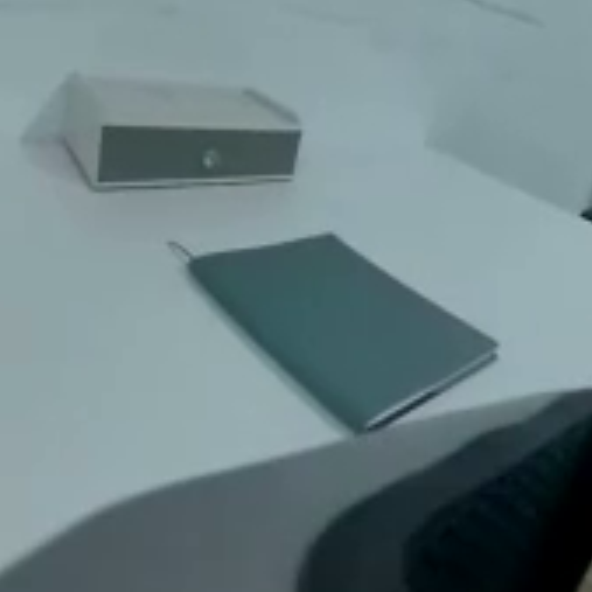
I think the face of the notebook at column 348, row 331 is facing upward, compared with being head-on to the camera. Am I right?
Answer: Yes.
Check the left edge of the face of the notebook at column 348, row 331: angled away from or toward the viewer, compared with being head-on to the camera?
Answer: Toward.
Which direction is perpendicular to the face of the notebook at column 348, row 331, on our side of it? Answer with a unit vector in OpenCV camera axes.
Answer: (0.11, -0.84, -0.54)
